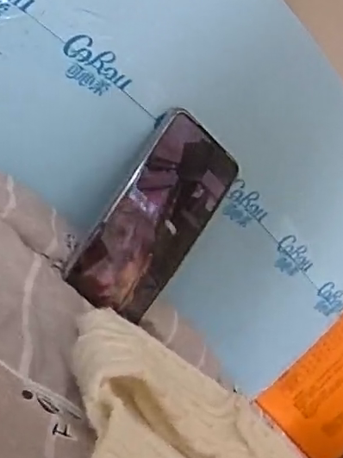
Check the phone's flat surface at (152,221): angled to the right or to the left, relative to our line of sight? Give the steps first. Normal (right, down, forward): x=0.54, y=0.21, z=-0.82
Result: to the right
